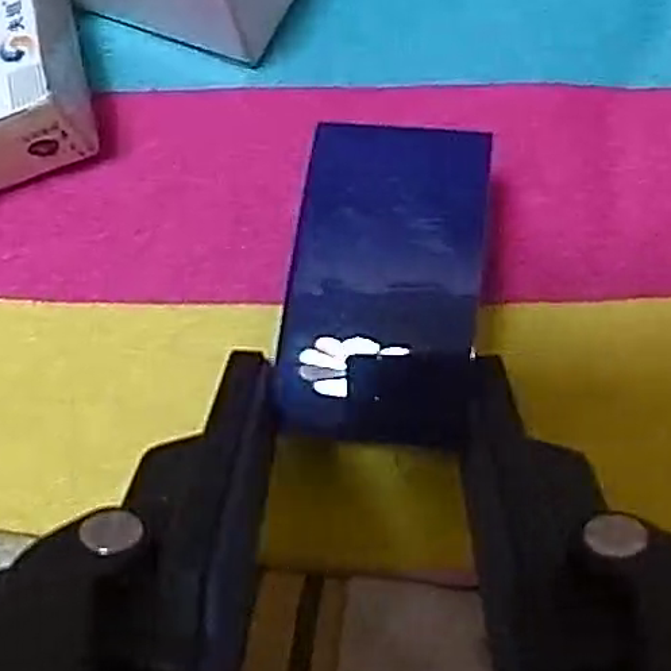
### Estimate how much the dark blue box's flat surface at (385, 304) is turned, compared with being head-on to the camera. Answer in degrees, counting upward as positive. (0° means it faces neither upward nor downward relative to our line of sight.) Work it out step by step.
Normal (right, down, forward): (-0.08, -0.15, -0.98)
Result: 11

